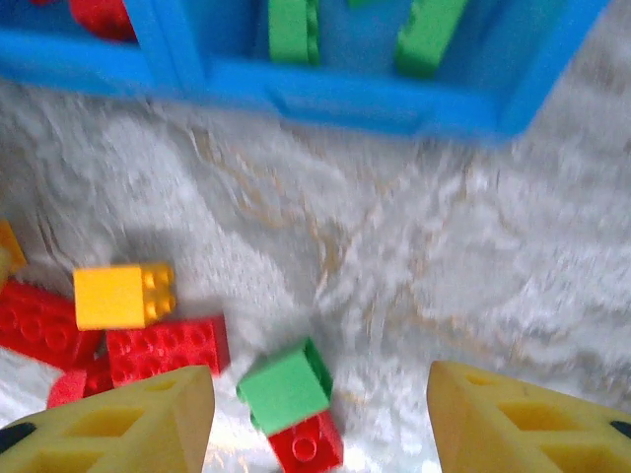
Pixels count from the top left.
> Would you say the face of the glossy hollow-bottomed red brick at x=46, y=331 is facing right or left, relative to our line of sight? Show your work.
Normal (right, down, forward): (-0.12, 0.00, -0.99)
Result: Left.
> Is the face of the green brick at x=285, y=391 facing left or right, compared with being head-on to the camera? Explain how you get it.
Normal (right, down, forward): (-0.09, 0.01, -1.00)
Result: Left.
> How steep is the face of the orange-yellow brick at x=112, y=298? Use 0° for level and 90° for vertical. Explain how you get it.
Normal (right, down, forward): (-0.08, 0.01, -1.00)
Up: (-0.09, 0.01, -1.00)
Result: 1°.
